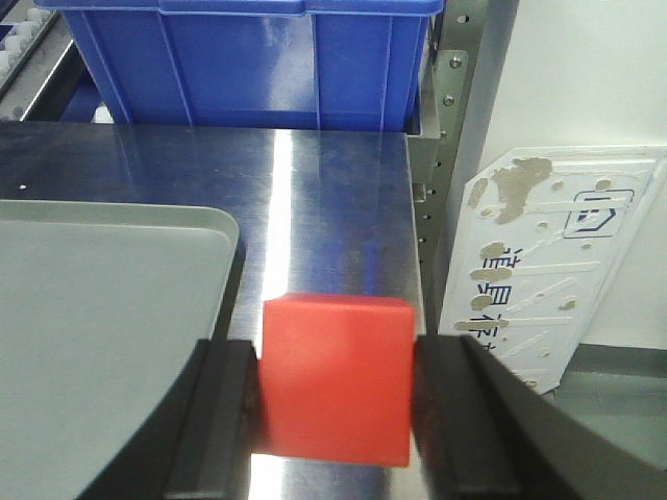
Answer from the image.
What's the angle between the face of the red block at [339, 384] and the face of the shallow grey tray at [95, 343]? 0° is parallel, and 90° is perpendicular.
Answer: 50°
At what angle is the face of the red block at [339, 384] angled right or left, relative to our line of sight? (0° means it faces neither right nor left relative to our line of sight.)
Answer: 4° left
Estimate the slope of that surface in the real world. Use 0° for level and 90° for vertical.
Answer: 52°
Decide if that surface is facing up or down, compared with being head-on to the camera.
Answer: down
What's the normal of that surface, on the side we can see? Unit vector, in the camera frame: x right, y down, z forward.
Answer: [-0.08, 0.08, -0.99]
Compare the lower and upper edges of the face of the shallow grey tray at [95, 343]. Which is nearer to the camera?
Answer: the lower edge
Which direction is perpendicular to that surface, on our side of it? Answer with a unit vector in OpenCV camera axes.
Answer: [0.01, -0.71, -0.71]
